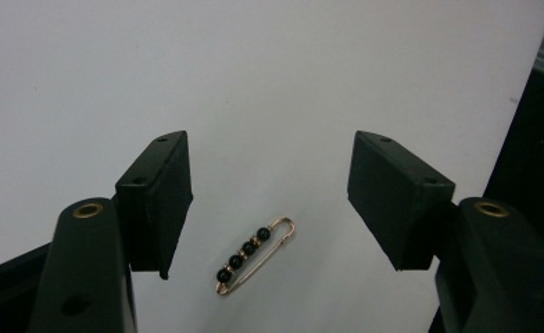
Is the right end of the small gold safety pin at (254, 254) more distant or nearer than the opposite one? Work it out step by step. Ends: right (291, 220); left (215, 289)
Axis, left to right (right, down, forward): [0.71, -0.59, 0.38]
Result: More distant.
